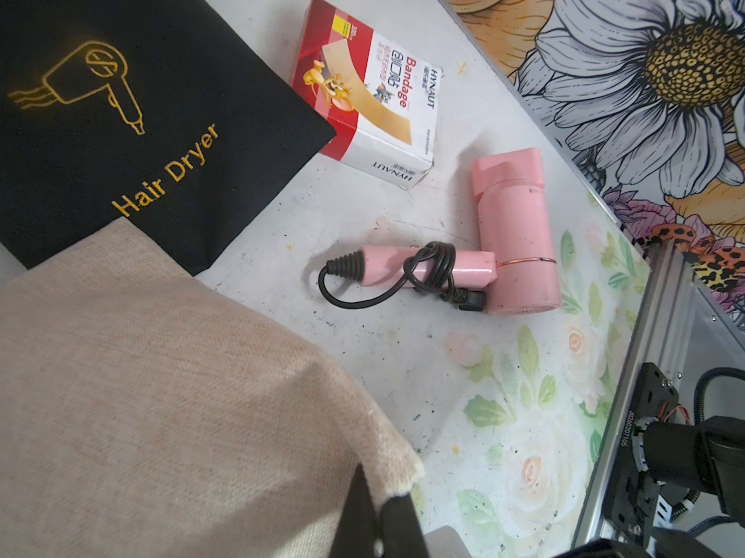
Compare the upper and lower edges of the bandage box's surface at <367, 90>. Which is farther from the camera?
Upper
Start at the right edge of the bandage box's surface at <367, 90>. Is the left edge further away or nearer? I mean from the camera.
Nearer
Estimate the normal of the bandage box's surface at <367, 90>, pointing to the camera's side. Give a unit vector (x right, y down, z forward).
x=0.39, y=-0.22, z=-0.89
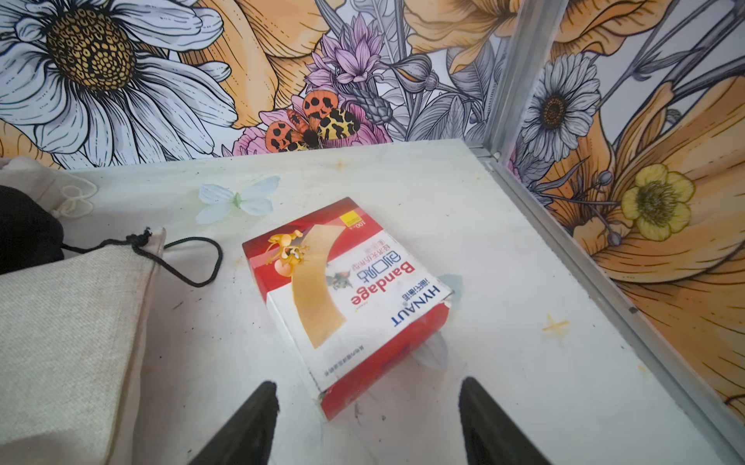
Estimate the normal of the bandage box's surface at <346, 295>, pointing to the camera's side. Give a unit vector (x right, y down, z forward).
x=-0.01, y=-0.75, z=-0.67
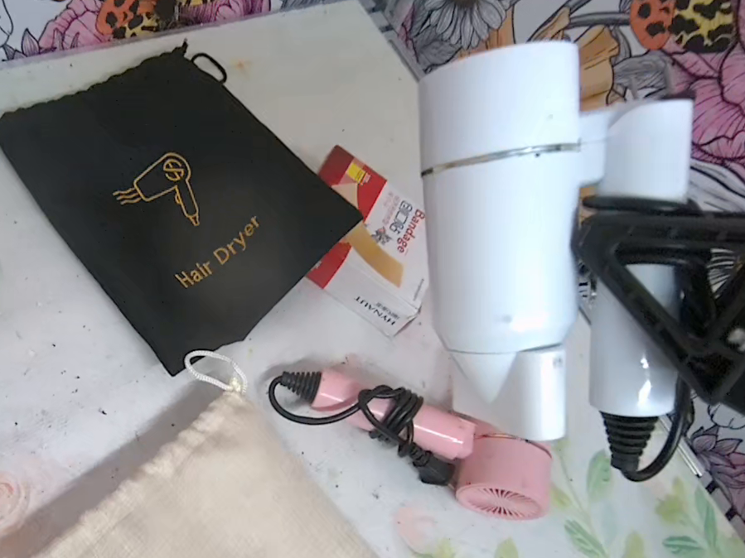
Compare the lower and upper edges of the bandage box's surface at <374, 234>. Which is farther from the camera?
Upper
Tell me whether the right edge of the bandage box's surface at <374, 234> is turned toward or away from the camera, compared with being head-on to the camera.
Away
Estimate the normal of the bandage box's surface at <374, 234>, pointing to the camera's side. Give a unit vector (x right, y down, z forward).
x=0.46, y=-0.50, z=-0.74
